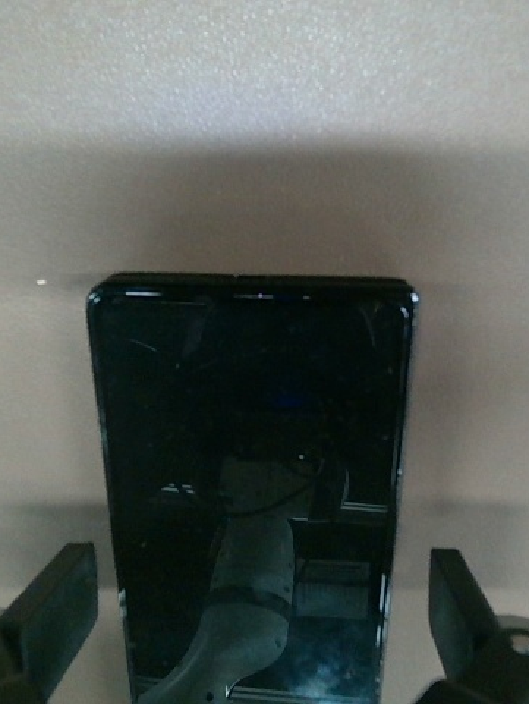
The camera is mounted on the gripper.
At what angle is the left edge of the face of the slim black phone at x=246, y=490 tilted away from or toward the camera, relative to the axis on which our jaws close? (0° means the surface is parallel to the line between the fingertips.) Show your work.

Normal (right, down, forward): [-0.08, 0.32, -0.94]
Line between the fingertips: [1.00, -0.01, -0.06]
Result: away from the camera by 2 degrees

